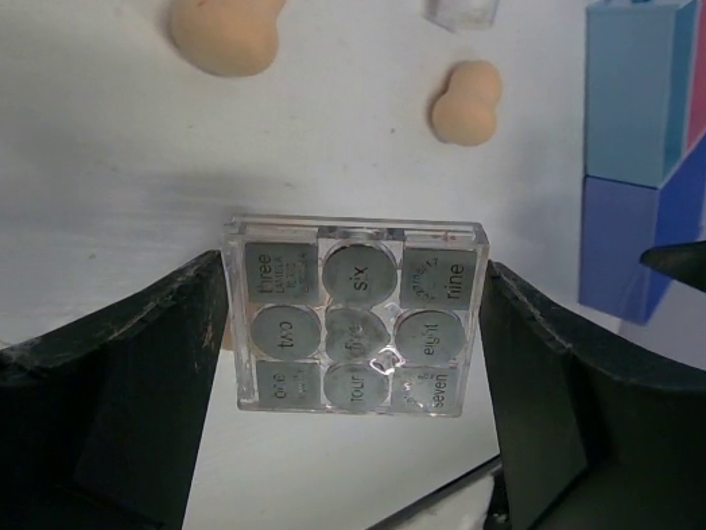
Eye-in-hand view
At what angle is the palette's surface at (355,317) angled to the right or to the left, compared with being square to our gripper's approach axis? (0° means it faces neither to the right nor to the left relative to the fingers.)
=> 4° to the right
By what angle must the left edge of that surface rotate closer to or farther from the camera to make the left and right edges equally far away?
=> turn it 2° farther from the camera
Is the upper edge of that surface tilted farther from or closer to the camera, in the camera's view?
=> closer to the camera
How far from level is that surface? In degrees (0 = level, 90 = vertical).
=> 44°
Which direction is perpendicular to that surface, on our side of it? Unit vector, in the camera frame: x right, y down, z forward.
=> [0.02, 0.53, -0.85]
